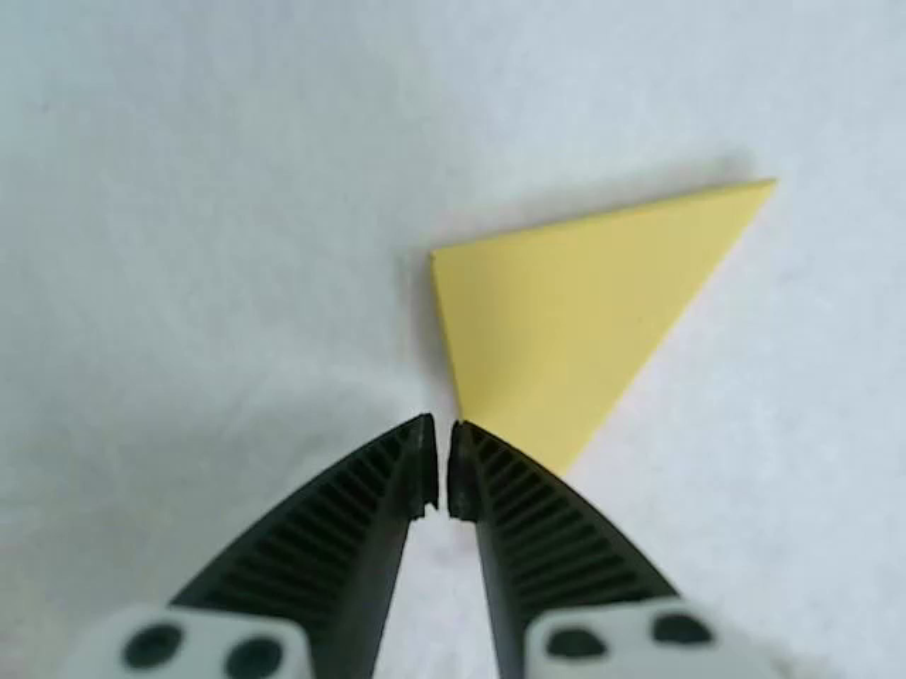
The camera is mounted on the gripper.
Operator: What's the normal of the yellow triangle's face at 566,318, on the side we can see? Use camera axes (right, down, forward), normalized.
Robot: [-0.02, 0.18, -0.98]
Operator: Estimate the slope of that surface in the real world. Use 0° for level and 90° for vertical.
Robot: 1°.
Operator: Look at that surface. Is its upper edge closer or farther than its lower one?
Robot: Closer.
